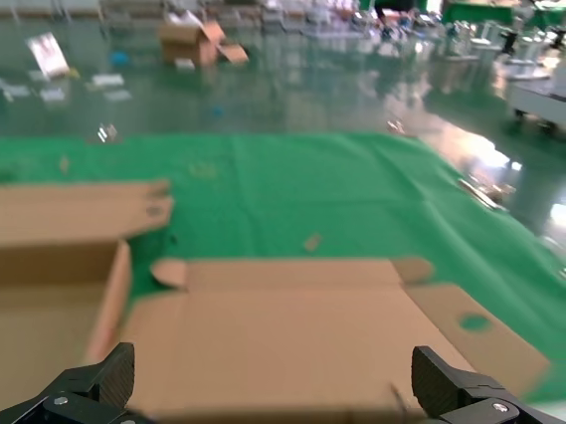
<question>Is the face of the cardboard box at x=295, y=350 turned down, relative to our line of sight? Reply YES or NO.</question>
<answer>NO</answer>
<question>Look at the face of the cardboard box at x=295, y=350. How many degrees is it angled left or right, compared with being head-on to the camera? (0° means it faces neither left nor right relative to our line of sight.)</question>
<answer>Right by 3°.</answer>
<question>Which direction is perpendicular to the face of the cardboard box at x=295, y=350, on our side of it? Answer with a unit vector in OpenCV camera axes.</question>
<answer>(0.01, -0.96, -0.28)</answer>
